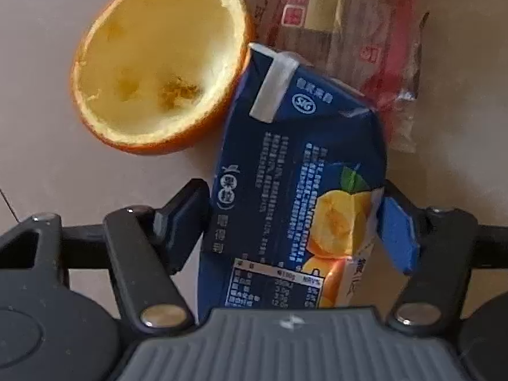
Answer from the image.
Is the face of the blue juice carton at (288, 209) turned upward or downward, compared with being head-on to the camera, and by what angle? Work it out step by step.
Normal (right, down, forward): [-0.18, 0.27, -0.94]
Result: downward by 19°
